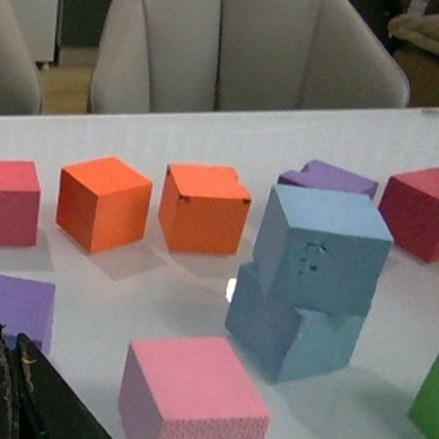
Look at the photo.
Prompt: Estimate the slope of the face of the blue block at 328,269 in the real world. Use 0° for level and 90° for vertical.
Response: 90°

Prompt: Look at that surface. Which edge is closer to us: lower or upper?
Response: The upper edge

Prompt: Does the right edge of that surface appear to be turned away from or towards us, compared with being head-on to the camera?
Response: Away from us

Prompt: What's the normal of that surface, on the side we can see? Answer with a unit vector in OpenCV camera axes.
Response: (0.07, 0.50, -0.86)

